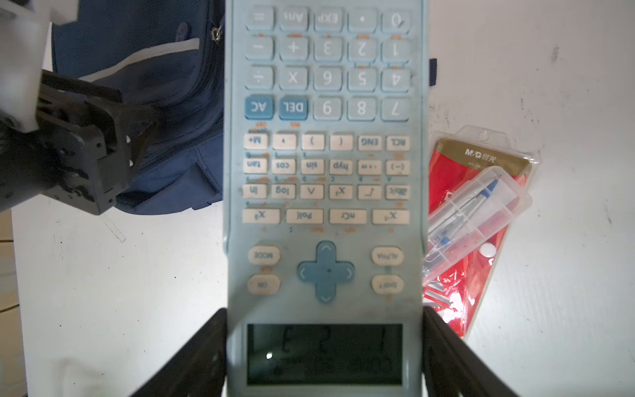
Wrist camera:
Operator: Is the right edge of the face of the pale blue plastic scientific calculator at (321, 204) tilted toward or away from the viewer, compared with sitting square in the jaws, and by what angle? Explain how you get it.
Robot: Normal (right, down, forward): [-0.02, -0.02, -1.00]
Line between the fingertips: [1.00, 0.00, -0.01]
Result: 0°
